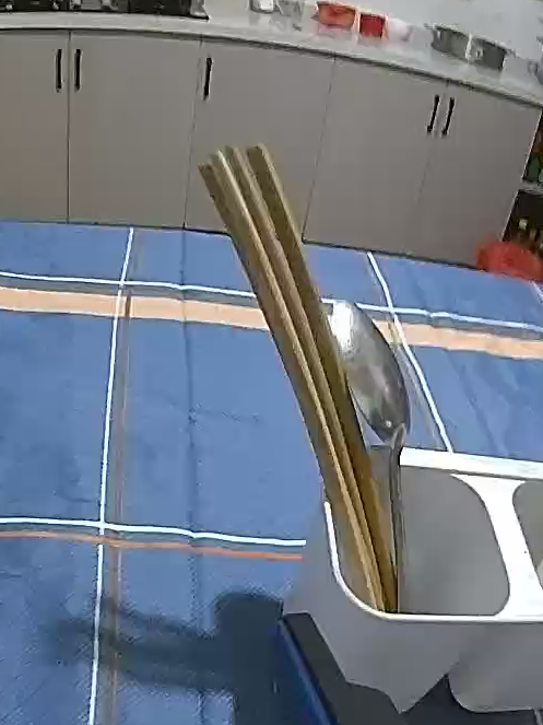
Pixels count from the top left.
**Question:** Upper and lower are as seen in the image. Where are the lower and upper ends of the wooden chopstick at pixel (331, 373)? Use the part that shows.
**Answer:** (396, 608) and (247, 145)

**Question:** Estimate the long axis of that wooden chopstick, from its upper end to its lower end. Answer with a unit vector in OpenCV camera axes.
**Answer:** [0.32, 0.92, 0.23]

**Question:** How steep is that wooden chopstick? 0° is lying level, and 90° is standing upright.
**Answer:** 52 deg

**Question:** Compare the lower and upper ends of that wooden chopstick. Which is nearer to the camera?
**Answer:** The upper end

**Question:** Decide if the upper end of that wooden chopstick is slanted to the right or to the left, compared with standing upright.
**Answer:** To the left

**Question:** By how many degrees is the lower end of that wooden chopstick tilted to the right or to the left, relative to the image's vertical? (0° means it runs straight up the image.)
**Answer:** To the right by 18 deg

